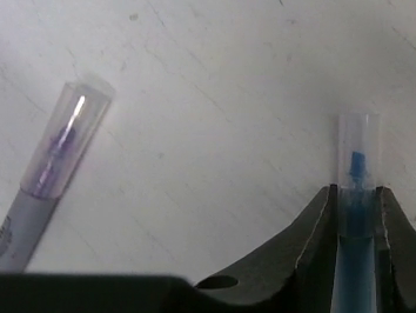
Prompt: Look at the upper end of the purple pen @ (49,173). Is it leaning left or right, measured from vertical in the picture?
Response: right

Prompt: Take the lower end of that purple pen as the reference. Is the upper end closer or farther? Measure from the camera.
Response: closer

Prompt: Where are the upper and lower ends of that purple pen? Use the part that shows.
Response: (91,85) and (1,271)

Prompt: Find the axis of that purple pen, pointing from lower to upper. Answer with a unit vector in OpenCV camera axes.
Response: (0.42, -0.87, -0.25)

